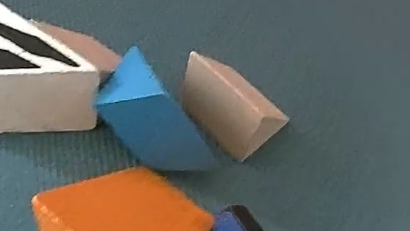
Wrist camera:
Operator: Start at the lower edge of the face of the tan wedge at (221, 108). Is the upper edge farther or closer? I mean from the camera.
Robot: closer
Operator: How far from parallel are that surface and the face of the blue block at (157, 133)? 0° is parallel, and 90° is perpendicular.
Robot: 32°
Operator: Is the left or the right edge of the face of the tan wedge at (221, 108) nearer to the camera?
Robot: right
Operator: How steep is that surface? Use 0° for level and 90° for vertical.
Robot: 88°
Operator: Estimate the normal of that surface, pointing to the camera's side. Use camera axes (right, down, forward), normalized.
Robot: [-0.62, 0.52, -0.58]
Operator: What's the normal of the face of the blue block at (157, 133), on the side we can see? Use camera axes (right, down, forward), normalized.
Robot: [-0.11, 0.69, -0.72]
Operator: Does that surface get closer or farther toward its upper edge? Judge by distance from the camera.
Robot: closer
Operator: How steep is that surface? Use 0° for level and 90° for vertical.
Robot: 81°
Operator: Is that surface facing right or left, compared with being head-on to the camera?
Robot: left
